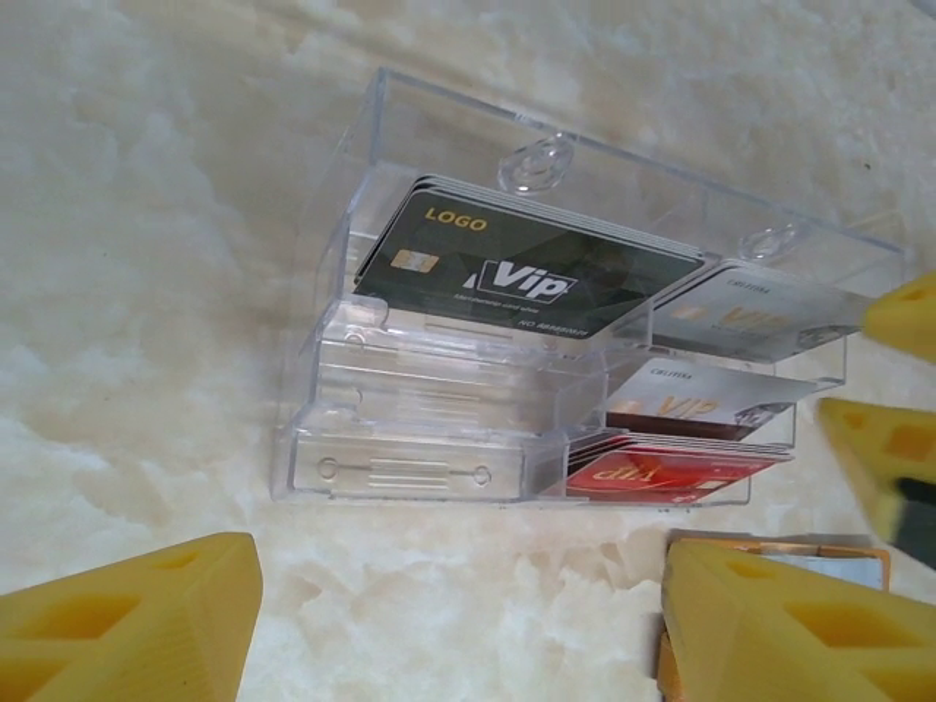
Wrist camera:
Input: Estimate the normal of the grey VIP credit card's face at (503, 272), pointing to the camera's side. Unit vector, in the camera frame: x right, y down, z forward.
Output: (0.09, 0.90, -0.43)
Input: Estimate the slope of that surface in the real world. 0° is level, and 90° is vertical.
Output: 73°.
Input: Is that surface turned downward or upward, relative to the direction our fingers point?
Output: Downward.
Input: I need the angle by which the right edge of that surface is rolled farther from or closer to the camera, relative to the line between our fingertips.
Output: Farther from the camera by 5°.
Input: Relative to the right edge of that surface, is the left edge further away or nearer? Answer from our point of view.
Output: Nearer.
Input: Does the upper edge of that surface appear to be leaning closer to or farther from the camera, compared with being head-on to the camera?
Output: Closer to the camera.
